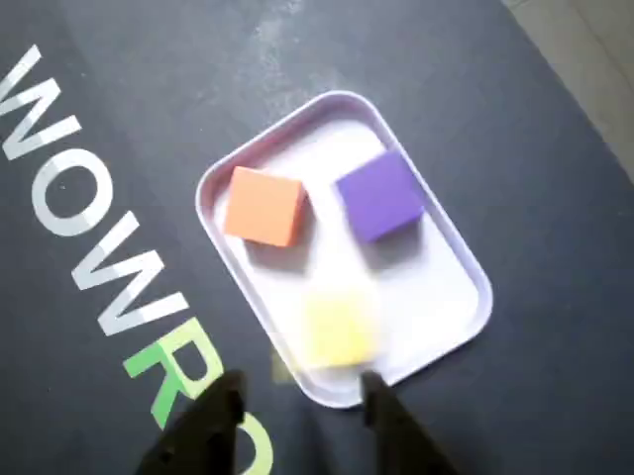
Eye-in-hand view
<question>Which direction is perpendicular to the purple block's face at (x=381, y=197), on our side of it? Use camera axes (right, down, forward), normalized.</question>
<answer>x=-0.13, y=-0.02, z=-0.99</answer>
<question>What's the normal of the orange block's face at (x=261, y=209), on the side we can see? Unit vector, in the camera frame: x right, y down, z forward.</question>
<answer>x=-0.05, y=-0.01, z=-1.00</answer>
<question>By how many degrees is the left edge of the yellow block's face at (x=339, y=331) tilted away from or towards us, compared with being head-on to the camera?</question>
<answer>Away from us by 1°</answer>
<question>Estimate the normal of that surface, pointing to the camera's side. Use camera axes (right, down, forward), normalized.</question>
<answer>x=-0.08, y=0.00, z=-1.00</answer>
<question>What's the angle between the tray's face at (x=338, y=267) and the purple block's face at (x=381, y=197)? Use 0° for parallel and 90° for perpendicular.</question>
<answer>3°</answer>
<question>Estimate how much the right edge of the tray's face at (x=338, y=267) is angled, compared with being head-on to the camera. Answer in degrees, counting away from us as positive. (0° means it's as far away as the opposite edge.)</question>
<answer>-1</answer>
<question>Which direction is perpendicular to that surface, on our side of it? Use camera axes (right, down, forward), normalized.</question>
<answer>x=-0.08, y=-0.01, z=-1.00</answer>
